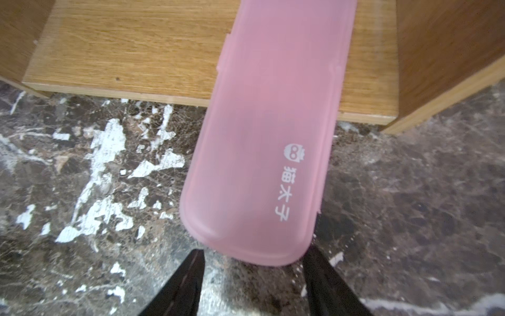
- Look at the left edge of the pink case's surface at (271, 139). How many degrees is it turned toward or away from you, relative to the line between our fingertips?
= 5° away from me
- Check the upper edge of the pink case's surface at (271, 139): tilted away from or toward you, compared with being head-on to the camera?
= away from me
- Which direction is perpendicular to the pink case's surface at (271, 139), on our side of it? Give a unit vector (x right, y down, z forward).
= (-0.08, -0.21, -0.97)
